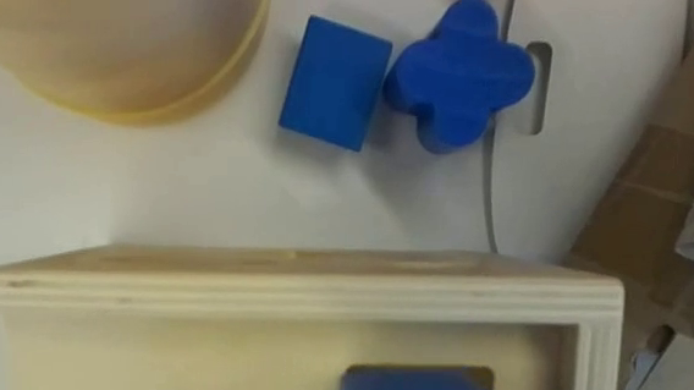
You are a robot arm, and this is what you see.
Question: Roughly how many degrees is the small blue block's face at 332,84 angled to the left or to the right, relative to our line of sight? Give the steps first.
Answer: Normal (right, down, forward): (0.12, -0.02, -0.99)
Result: 6° to the right.

